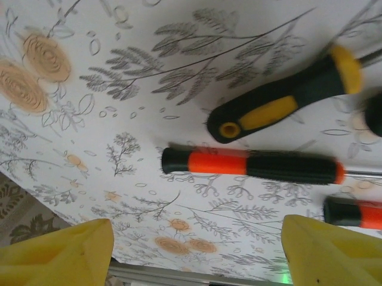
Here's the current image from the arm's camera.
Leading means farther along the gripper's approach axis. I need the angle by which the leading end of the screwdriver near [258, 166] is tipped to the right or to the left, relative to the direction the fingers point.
73 degrees left.
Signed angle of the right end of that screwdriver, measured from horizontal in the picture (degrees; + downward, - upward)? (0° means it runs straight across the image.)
4
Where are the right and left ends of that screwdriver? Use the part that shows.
[381, 175] and [161, 159]
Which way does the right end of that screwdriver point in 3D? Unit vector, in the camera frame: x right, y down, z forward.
(0.95, 0.04, -0.32)
